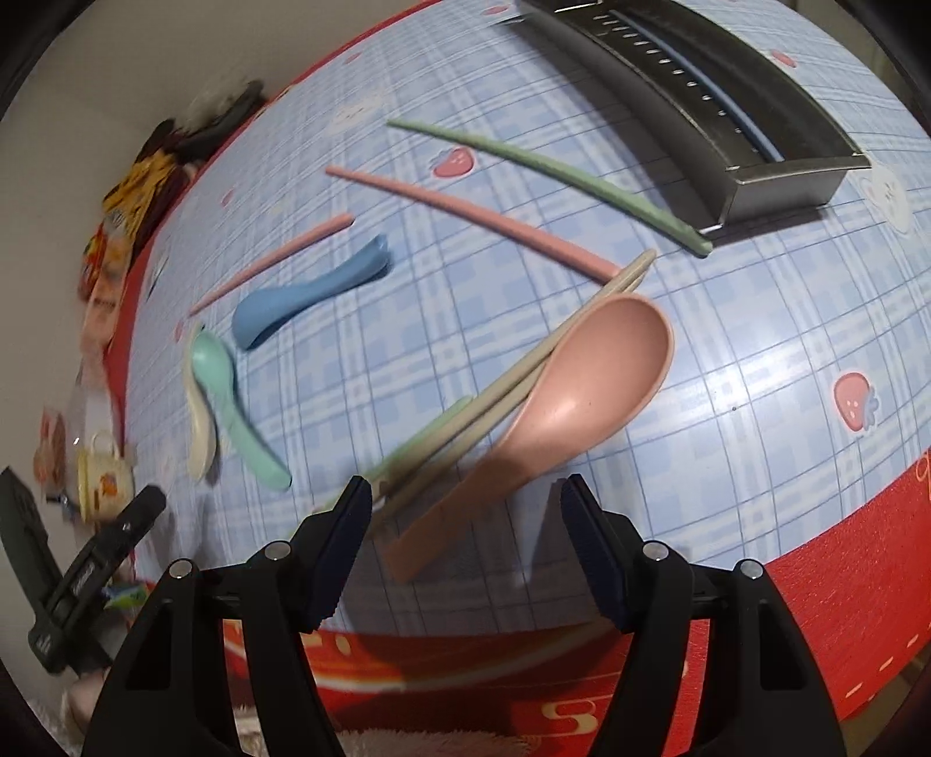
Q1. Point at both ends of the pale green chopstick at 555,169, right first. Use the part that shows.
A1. 710,251 and 387,121

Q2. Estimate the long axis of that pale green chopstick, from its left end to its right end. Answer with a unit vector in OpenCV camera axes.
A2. (0.67, 0.60, -0.43)

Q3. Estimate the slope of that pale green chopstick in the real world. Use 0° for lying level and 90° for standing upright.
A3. 1°.

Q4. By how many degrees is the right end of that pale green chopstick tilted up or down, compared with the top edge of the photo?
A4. 22° down.

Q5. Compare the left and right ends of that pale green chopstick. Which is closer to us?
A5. Right.

